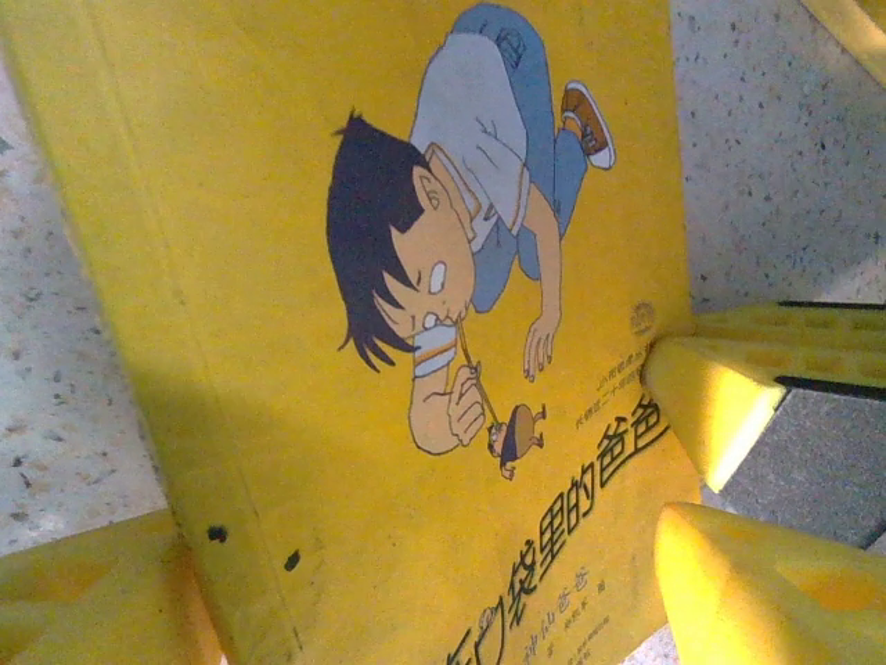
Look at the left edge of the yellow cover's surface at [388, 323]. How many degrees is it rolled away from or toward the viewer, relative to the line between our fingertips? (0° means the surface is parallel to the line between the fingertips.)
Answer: 45 degrees toward the viewer
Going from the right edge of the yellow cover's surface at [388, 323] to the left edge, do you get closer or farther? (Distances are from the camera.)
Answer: closer
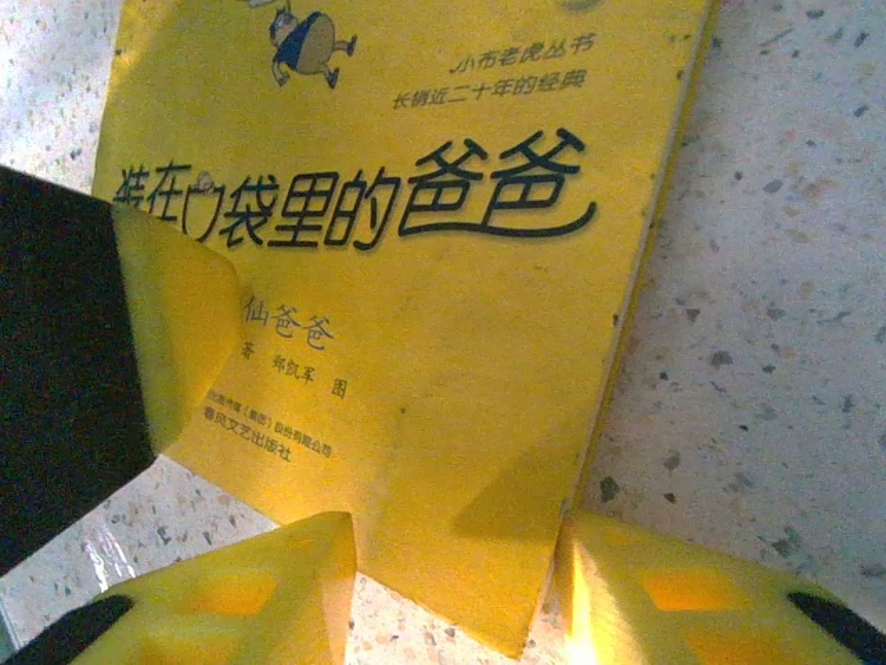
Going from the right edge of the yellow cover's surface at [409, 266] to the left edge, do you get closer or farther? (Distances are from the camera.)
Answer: farther
